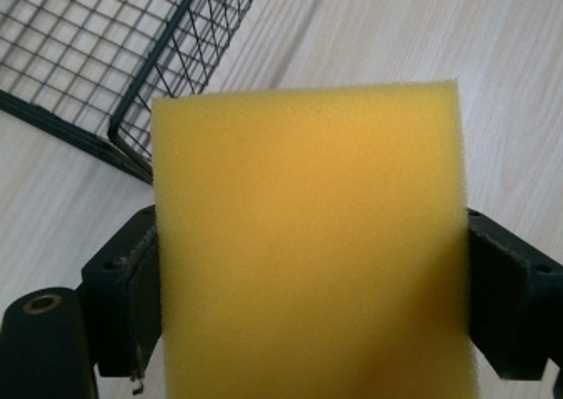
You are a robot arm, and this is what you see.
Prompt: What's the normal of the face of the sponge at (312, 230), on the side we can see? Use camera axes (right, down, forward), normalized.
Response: x=0.03, y=0.02, z=-1.00

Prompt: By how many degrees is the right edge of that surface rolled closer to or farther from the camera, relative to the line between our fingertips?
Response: Farther from the camera by 1 degree.

